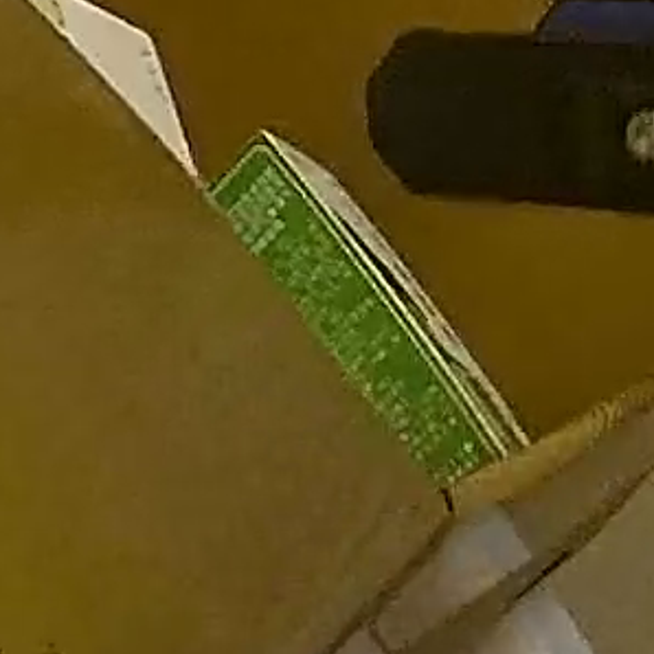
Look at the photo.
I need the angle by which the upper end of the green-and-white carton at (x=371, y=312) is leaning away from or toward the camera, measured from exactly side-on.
18 degrees away
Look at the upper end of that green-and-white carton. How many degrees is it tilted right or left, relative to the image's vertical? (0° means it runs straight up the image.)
36 degrees left
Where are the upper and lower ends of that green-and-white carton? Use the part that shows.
(x=243, y=147) and (x=488, y=483)
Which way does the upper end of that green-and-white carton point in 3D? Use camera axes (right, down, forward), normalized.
(-0.60, -0.74, 0.31)
